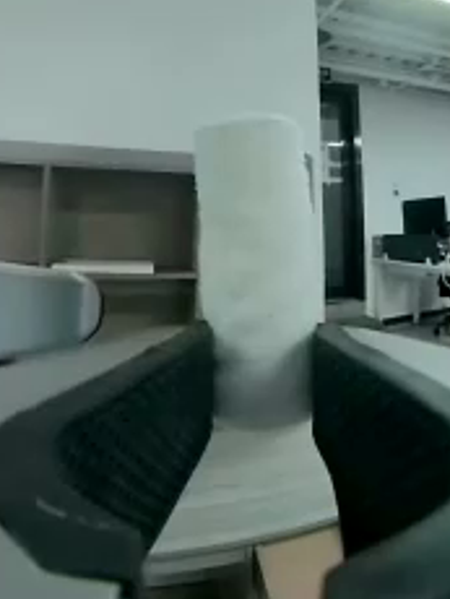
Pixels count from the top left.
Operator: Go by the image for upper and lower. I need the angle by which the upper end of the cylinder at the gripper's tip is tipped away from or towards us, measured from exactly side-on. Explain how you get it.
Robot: Ends: upper (253, 116); lower (268, 429)
Axis, lower to upper (right, down, forward): [-0.05, -0.98, -0.18]
Result: towards us by 7 deg
